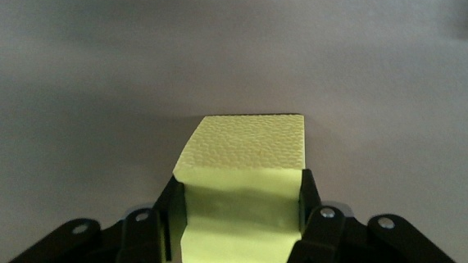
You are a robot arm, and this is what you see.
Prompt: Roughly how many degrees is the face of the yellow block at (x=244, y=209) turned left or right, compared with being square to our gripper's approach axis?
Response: 7 deg left

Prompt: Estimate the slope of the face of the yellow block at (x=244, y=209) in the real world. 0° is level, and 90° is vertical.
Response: 3 deg

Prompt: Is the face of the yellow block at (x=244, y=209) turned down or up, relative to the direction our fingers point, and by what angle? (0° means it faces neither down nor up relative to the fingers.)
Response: 7 deg down

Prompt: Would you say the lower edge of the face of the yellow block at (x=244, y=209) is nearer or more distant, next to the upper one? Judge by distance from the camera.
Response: more distant

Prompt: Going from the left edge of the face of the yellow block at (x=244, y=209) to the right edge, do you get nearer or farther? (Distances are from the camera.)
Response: nearer

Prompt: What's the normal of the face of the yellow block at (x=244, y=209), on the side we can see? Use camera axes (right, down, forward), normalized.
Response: x=-0.20, y=0.42, z=-0.88

